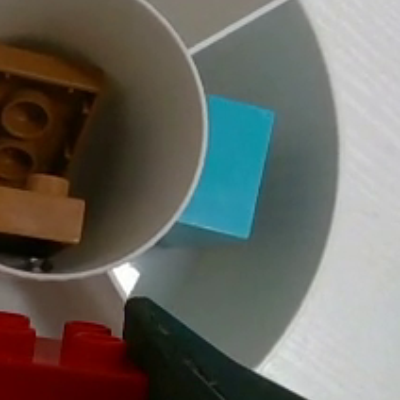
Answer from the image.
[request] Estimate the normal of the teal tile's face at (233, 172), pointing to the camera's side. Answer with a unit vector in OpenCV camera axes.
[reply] x=0.33, y=-0.06, z=-0.94
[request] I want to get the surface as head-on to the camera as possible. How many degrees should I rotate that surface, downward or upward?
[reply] Turn it 6° downward
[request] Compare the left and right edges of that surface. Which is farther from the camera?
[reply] The right edge
